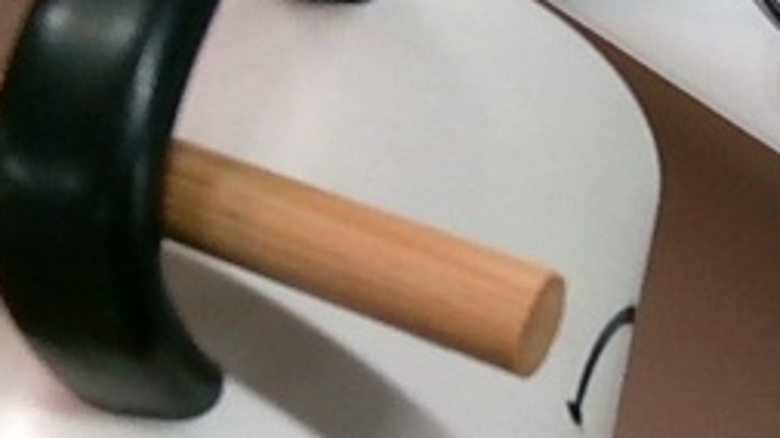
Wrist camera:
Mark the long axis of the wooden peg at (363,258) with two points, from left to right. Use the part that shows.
(158,176) and (556,335)
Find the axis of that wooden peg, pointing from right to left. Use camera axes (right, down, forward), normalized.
x=-0.86, y=-0.34, z=0.38
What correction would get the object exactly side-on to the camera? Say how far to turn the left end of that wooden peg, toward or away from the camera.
Turn it 24 deg toward the camera.
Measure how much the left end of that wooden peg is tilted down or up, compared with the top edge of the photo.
22 deg up.
